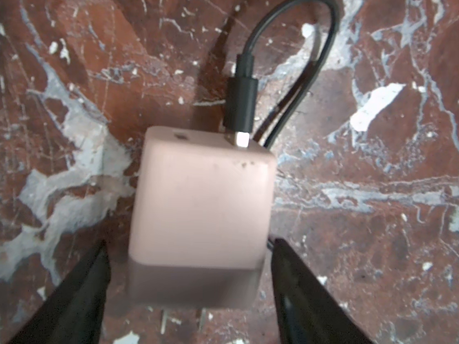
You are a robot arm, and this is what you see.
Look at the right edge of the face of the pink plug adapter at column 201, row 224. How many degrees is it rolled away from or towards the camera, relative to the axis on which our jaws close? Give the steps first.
Normal (right, down, forward): x=0.30, y=0.32, z=-0.90
Line between the fingertips: x=0.99, y=-0.02, z=0.15
Result: Away by 9 deg.
